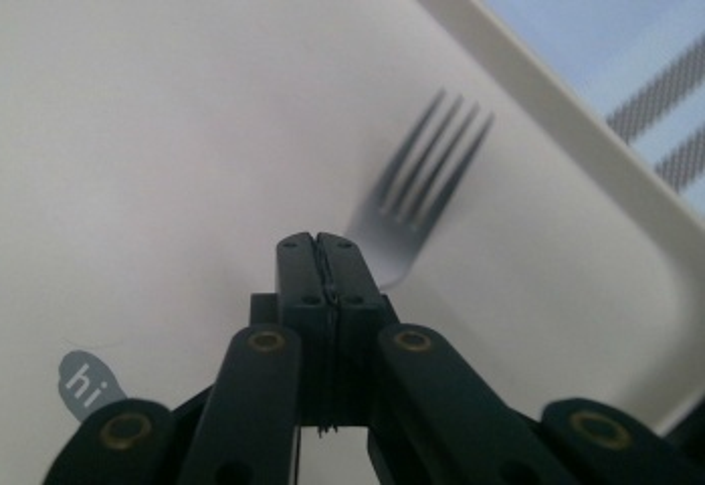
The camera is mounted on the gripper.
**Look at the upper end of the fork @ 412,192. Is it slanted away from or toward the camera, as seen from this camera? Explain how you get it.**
Ends: upper 469,100; lower 360,275
Axis, lower to upper (right, down, forward): x=0.52, y=-0.84, z=0.17
Result: Away.

